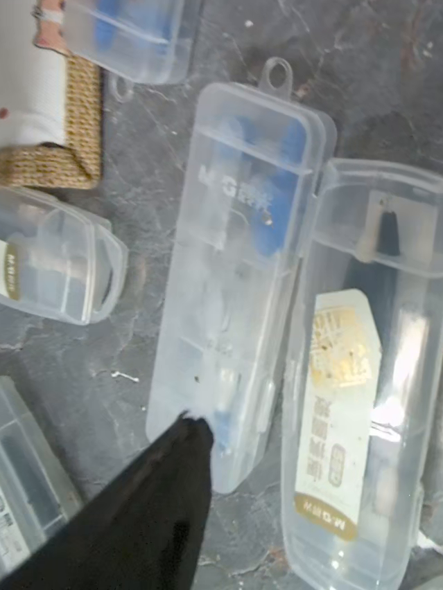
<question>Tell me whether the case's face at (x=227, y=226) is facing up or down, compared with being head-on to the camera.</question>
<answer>Down</answer>
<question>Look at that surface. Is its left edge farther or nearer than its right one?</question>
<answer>Farther</answer>
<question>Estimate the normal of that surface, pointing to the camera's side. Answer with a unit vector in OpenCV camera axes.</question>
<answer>(-0.63, 0.36, -0.69)</answer>
